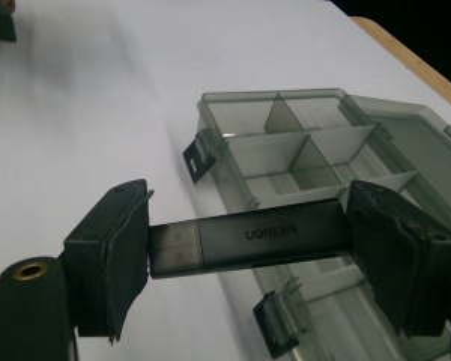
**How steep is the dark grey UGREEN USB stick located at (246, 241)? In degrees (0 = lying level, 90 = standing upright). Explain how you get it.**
Ends: left (148, 255); right (348, 226)
Axis, right to left (right, down, forward): (-0.99, 0.13, -0.04)
Up: (0.20, -0.64, -0.74)
Result: 15 degrees.

